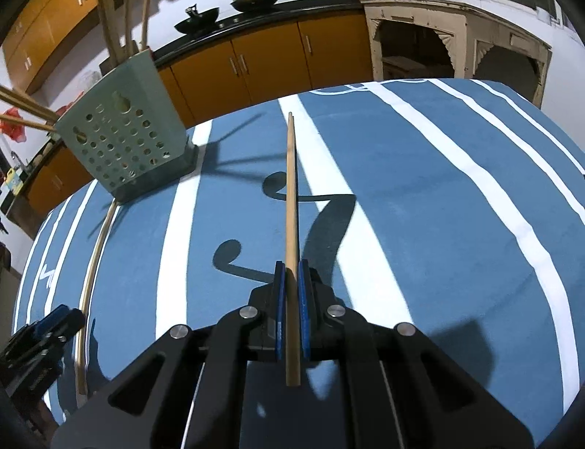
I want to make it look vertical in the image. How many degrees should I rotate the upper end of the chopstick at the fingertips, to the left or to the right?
Turn it right by 1 deg
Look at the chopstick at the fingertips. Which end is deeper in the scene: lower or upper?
Upper
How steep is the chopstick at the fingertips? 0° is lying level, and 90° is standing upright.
5 deg
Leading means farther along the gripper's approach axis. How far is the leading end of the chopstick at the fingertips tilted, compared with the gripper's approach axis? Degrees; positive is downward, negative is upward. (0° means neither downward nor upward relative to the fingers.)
-30
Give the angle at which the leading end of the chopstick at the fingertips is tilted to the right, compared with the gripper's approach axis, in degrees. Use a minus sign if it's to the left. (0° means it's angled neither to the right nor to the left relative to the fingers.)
-1
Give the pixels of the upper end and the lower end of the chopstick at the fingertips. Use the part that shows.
290,112 and 294,386
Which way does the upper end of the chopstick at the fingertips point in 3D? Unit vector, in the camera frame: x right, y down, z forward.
x=-0.01, y=-0.75, z=0.66
